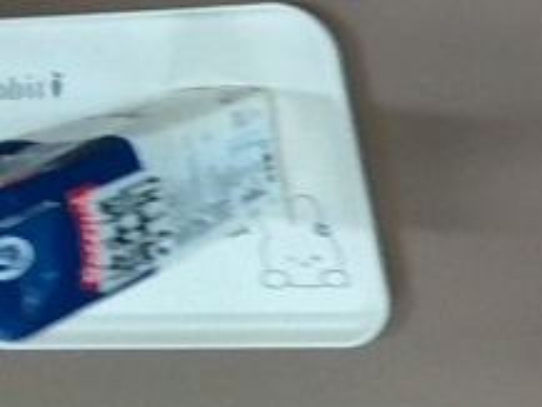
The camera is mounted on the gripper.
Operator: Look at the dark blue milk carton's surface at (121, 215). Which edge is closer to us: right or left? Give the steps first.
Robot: Normal (right, down, forward): (0.82, -0.01, -0.57)
Result: the left edge
